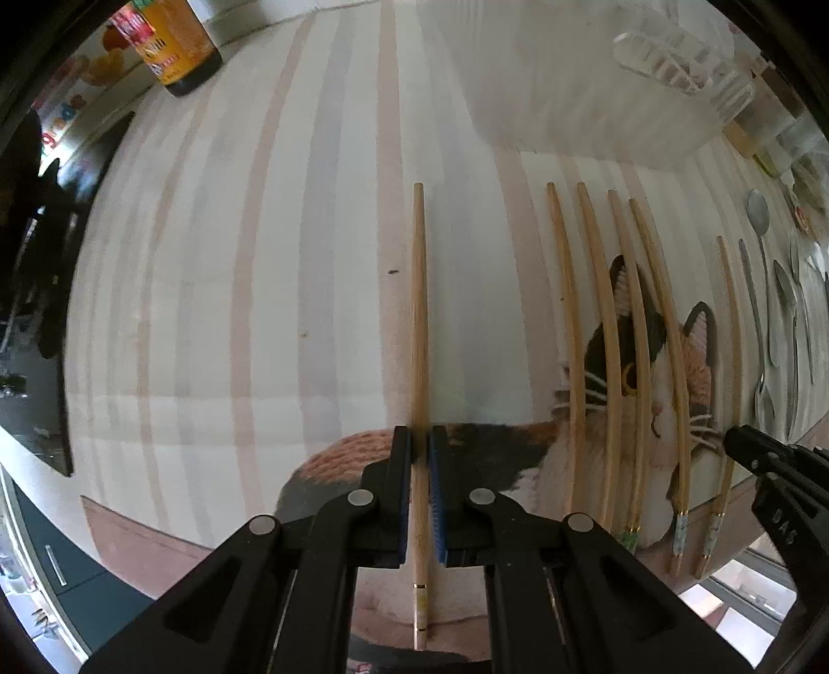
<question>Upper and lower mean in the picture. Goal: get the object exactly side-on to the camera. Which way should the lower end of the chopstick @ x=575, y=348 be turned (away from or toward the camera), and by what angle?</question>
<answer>Turn it 6° away from the camera</answer>
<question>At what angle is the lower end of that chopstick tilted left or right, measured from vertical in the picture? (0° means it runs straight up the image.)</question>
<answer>4° right</answer>
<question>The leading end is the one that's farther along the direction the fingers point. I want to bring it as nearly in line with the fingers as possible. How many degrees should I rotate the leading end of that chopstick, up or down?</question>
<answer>Turn it 69° down</answer>
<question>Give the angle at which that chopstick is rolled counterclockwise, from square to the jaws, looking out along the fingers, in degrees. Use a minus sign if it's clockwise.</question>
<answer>2</answer>
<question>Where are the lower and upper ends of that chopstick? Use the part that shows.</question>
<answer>x=571, y=516 and x=549, y=182</answer>
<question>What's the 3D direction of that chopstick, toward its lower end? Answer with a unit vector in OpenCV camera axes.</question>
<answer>[0.02, 0.99, -0.14]</answer>
